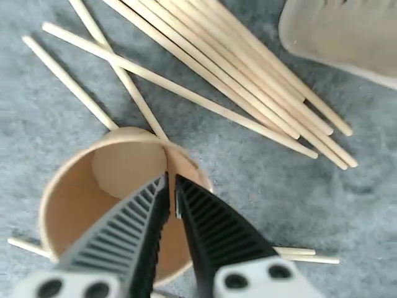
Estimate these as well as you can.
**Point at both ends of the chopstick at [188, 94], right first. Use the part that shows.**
[317, 156] and [43, 24]

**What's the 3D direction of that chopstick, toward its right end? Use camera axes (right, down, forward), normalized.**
x=0.90, y=0.40, z=0.19

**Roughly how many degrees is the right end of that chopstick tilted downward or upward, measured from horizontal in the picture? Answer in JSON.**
{"direction": "down", "degrees": 26}

